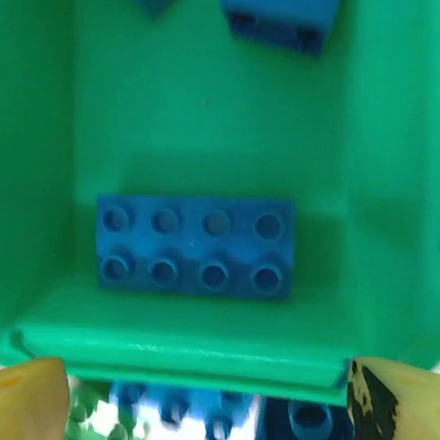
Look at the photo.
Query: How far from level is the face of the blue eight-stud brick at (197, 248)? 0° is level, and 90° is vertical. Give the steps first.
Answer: Normal (right, down, forward): x=-0.13, y=0.09, z=-0.99
Up: x=-0.15, y=0.12, z=-0.98
Result: 2 degrees
